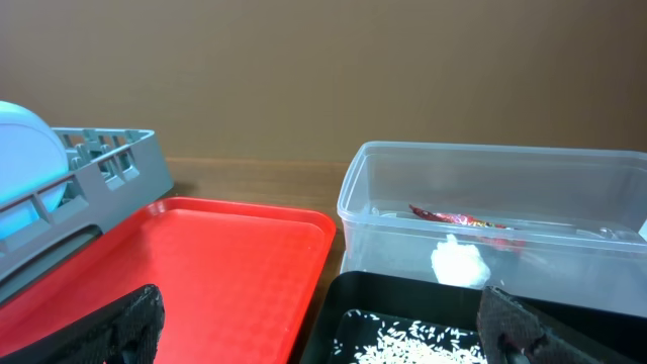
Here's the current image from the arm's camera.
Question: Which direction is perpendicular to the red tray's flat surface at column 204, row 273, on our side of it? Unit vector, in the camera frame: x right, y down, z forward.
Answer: [-0.06, -0.89, -0.46]

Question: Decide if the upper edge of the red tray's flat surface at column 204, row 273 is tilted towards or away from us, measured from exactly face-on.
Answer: Away.

